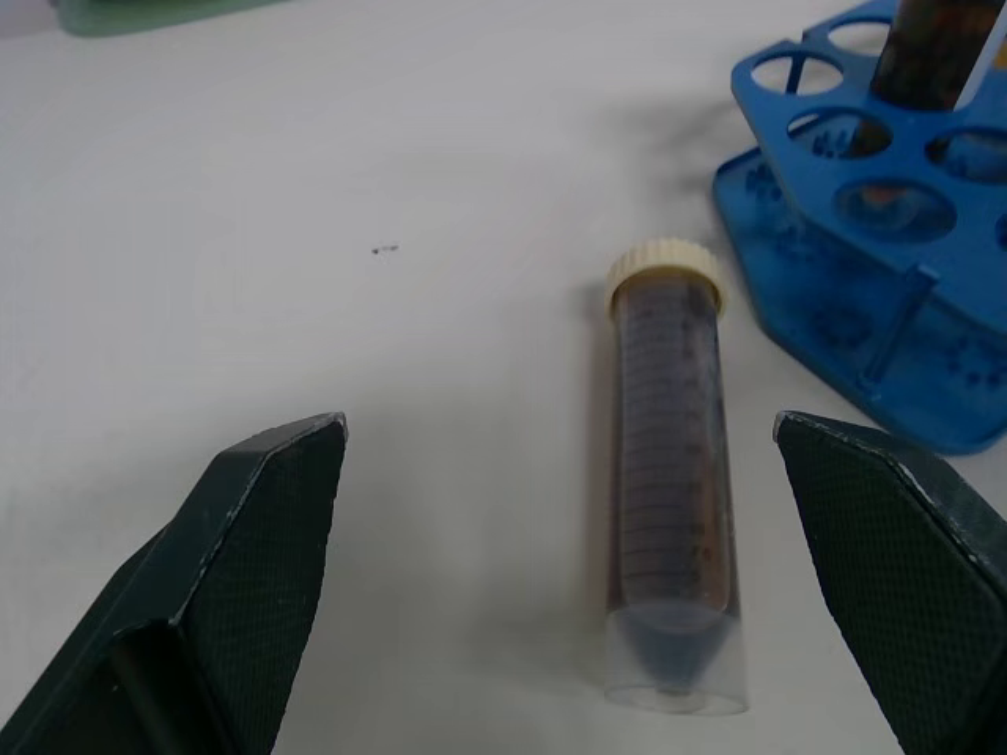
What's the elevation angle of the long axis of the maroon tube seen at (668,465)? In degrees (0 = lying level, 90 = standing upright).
4 deg.

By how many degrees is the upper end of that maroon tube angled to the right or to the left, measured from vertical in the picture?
2 deg to the left.

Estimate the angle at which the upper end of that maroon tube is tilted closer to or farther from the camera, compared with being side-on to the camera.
31 deg farther from the camera.

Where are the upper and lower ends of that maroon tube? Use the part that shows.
(659,238) and (677,713)

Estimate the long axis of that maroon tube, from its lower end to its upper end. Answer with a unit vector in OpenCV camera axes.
x=0.11, y=-0.82, z=0.56

